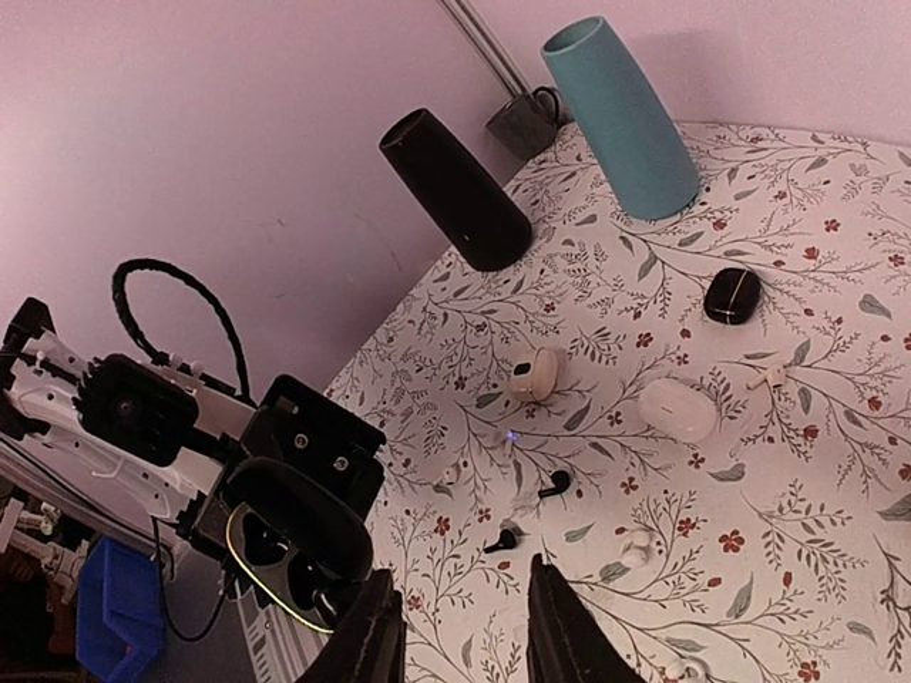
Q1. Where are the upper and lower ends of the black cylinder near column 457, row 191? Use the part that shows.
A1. column 397, row 123 and column 516, row 261

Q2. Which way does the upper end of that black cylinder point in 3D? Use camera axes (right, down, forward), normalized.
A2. x=-0.61, y=-0.58, z=-0.55

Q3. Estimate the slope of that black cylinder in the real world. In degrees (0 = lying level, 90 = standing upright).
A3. 88°

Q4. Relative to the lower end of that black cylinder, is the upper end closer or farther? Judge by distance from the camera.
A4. closer

